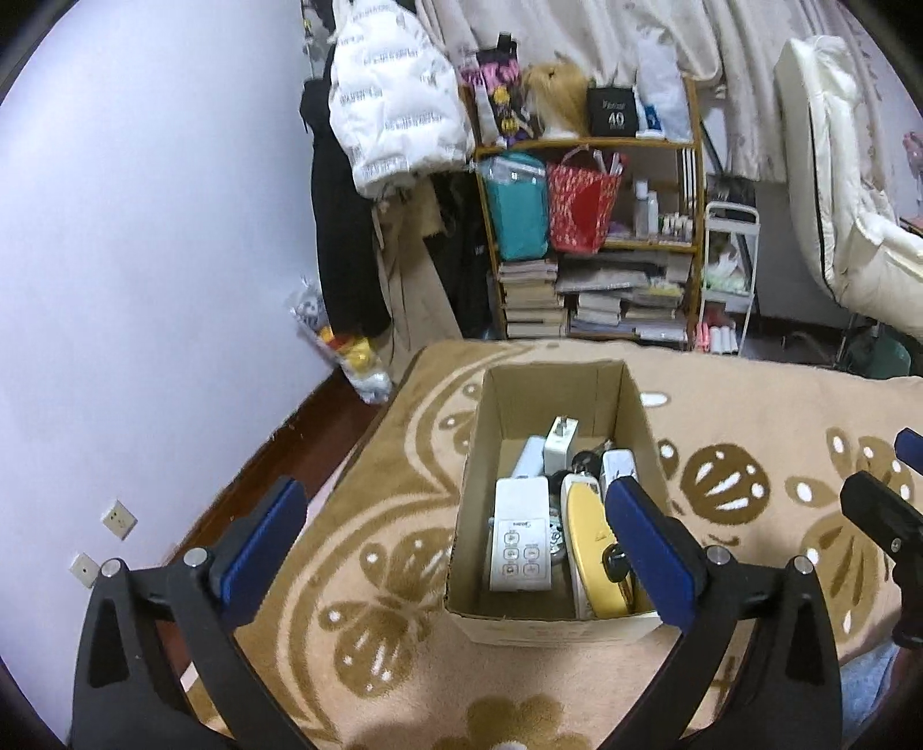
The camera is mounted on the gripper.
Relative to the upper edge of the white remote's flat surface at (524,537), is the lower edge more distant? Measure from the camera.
no

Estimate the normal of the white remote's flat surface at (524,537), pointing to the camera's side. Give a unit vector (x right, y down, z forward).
[-0.20, -0.75, -0.63]

